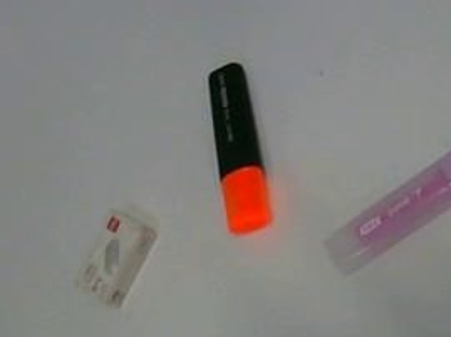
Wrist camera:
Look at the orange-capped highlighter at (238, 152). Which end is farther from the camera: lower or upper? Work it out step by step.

Ends: lower (252, 232); upper (224, 64)
Axis, upper to lower (right, down, forward): [0.12, 0.85, -0.52]
Result: The upper end

